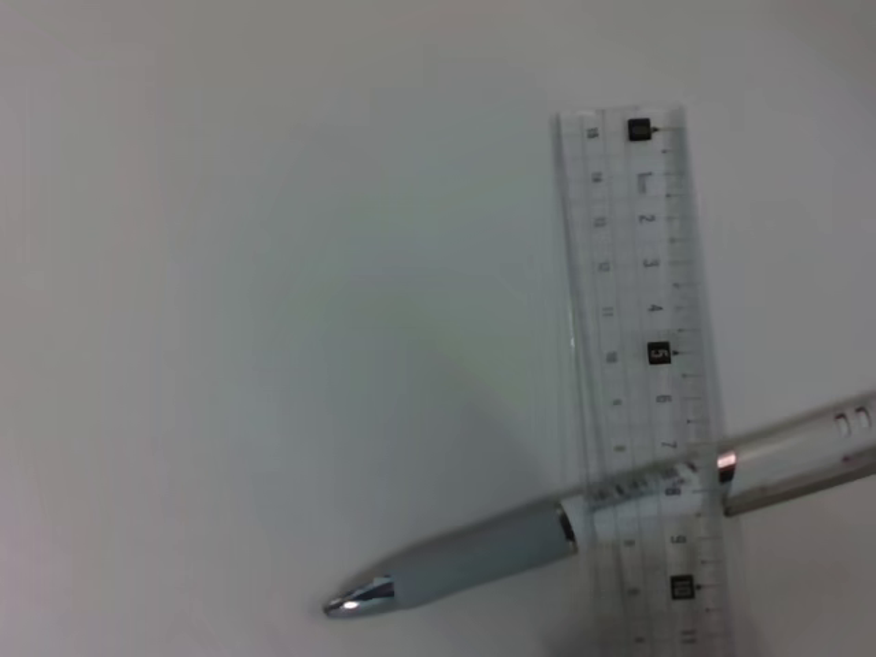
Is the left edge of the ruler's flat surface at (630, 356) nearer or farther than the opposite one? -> Nearer
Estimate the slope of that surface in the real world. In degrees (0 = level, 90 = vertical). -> 4 deg
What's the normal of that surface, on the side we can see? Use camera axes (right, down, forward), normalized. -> (0.10, -0.04, -0.99)
